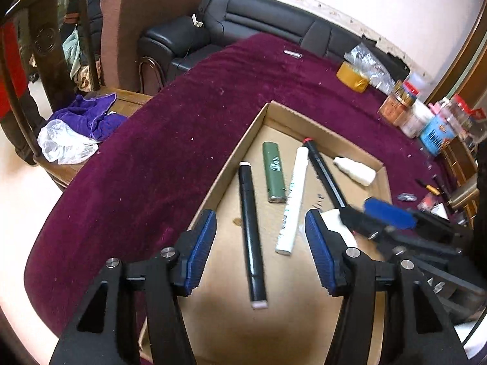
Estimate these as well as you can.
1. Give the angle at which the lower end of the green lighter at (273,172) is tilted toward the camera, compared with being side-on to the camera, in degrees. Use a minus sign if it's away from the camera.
34
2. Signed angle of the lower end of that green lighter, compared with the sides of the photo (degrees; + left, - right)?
-8
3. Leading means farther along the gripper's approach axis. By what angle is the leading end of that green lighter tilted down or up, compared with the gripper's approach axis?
39 deg up
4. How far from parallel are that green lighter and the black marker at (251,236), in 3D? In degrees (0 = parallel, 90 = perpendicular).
3 deg
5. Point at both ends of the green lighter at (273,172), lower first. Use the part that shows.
(277,204) and (269,141)
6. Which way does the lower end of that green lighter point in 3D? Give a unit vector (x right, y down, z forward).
x=0.03, y=0.86, z=-0.51
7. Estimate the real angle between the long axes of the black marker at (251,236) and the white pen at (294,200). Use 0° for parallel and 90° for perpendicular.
22 deg
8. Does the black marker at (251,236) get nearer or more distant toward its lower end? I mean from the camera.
nearer
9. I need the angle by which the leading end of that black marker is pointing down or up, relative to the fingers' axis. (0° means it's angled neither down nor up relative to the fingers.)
38 deg up
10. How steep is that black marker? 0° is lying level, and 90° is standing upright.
1 deg
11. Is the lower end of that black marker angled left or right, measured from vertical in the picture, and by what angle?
6 deg right
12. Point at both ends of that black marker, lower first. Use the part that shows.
(260,308) and (243,162)
